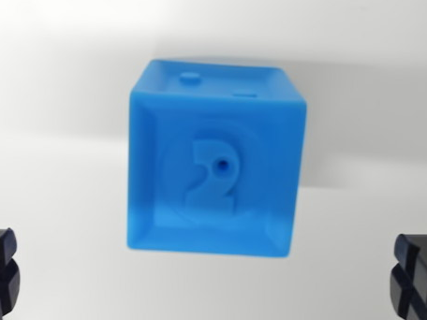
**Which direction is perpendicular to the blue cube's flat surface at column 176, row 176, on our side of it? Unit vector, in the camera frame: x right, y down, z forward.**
(0.00, 0.34, -0.94)

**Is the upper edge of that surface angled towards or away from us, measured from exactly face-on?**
towards

